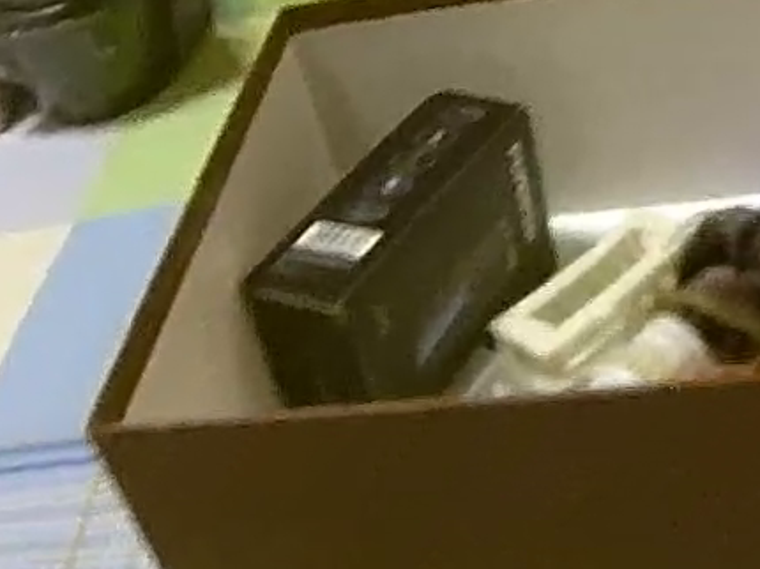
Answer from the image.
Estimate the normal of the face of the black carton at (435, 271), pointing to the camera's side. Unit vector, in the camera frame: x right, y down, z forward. [0.80, 0.15, -0.58]
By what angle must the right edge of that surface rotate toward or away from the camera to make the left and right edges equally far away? Turn it 56° toward the camera
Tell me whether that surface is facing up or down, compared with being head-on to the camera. Down
